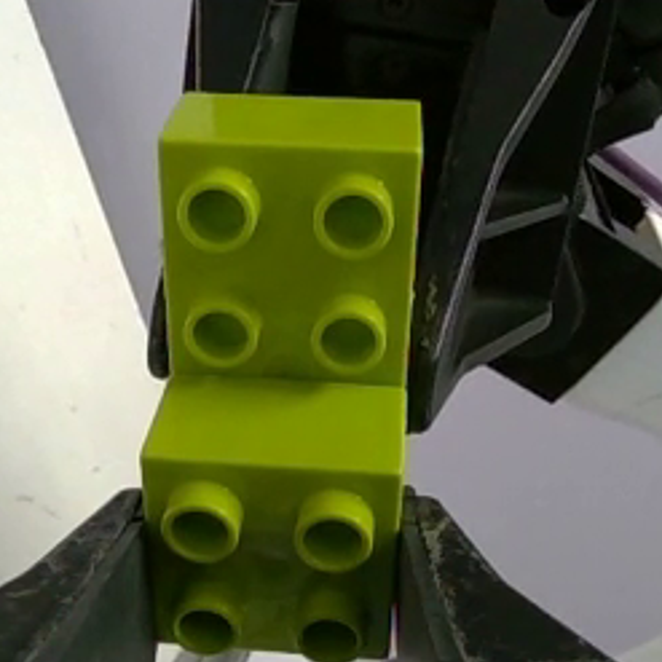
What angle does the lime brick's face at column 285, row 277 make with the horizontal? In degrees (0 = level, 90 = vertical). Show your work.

Normal (right, down, forward): x=-0.04, y=0.37, z=-0.93
Up: x=0.94, y=-0.28, z=-0.21
Result: 87 degrees.

